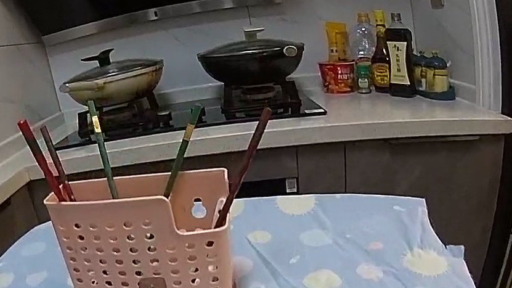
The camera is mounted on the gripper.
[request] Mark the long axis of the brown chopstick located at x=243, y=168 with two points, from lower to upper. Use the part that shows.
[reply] x=216, y=228 and x=269, y=107
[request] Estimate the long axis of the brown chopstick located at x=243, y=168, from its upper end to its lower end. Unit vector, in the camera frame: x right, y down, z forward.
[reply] [-0.40, 0.92, -0.03]
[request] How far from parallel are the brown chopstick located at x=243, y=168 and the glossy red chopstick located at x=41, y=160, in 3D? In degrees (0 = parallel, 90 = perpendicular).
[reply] 45°
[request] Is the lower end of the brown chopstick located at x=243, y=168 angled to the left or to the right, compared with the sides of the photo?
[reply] to the left
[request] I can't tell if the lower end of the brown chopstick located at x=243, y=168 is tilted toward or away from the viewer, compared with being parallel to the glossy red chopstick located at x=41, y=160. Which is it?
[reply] toward the viewer
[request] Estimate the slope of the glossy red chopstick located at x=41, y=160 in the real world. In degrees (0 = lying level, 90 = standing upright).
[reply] 71°
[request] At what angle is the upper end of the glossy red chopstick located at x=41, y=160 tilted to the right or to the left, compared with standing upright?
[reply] to the left by 10°
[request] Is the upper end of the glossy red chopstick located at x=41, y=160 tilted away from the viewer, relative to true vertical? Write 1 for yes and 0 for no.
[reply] 0
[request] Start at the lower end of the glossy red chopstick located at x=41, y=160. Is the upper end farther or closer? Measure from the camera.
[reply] closer
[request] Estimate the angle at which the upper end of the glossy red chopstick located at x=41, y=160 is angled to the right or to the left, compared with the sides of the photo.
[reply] to the left by 27°
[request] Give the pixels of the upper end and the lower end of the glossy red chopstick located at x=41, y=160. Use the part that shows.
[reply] x=20, y=120 and x=62, y=201
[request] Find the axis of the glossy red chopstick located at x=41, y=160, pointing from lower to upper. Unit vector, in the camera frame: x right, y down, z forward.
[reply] [-0.06, -0.81, -0.58]
